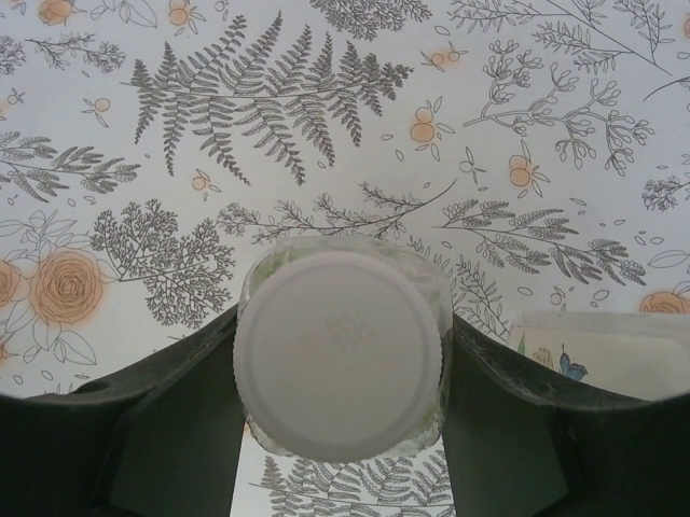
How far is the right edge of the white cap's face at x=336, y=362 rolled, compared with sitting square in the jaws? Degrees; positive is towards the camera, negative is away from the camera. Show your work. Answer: Normal (right, down, forward): (-0.04, -0.10, -0.99)
Line between the fingertips: (1.00, 0.00, -0.01)
Result: 2
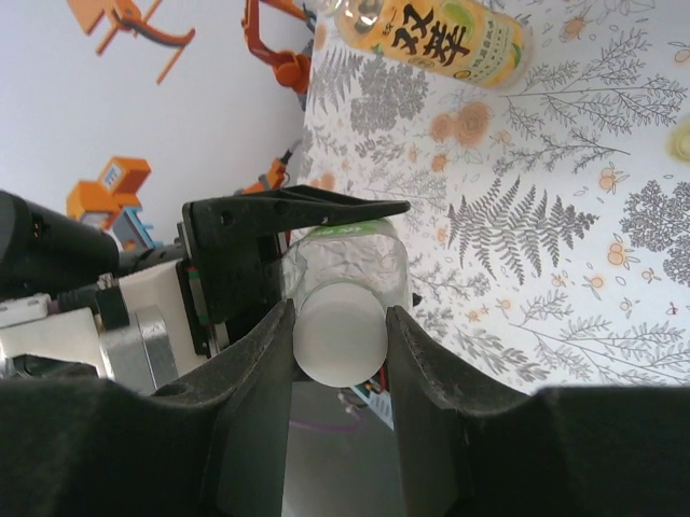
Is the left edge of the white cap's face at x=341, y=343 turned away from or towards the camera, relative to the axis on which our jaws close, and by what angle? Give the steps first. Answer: Normal (right, down, forward): (0.05, 0.20, -0.98)
Line between the fingertips: (1.00, 0.00, -0.01)
Result: 3 degrees towards
